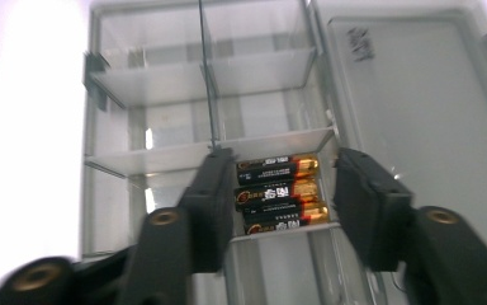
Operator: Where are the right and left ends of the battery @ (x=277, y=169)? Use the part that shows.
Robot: (x=318, y=163) and (x=237, y=174)
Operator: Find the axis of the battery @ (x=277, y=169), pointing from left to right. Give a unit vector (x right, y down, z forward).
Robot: [0.99, -0.13, 0.00]
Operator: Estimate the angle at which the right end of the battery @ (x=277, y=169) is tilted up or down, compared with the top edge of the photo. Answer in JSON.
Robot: {"direction": "up", "degrees": 8}
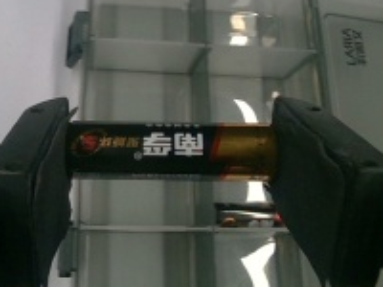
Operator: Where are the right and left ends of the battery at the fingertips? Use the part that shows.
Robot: (x=275, y=153) and (x=67, y=150)
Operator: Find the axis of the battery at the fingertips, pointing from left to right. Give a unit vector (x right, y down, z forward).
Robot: [0.99, 0.01, 0.12]
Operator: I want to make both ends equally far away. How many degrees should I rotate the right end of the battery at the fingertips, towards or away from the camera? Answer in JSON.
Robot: {"turn": "towards", "degrees": 4}
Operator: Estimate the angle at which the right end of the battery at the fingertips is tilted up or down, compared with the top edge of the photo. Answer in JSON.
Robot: {"direction": "down", "degrees": 1}
